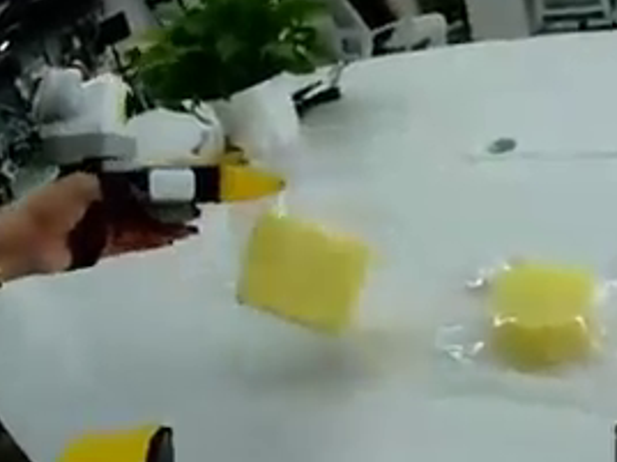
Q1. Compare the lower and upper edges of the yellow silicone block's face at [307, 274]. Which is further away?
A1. The lower edge

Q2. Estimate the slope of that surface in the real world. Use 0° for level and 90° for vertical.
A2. 67°

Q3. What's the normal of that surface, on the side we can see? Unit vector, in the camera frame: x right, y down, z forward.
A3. x=-0.01, y=0.11, z=-0.99

